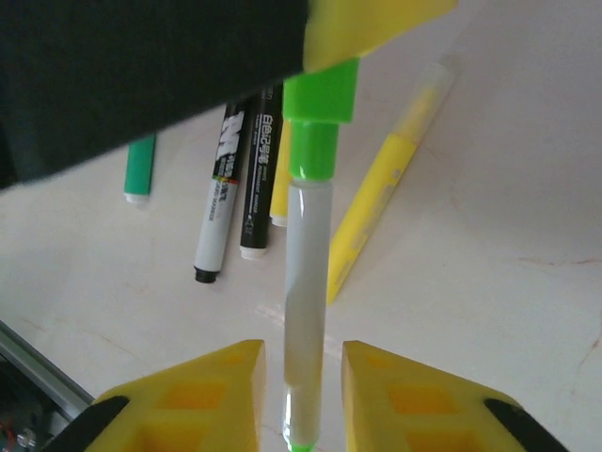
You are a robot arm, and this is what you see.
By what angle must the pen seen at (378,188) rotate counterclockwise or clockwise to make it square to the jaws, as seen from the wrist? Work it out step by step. Ends: upper (443,65); lower (320,297)
Axis, lower to upper (right, down, forward): [0.44, -0.88, -0.18]
Fingers: [0.01, -0.45, 0.89]
Result: turn it 27° CCW
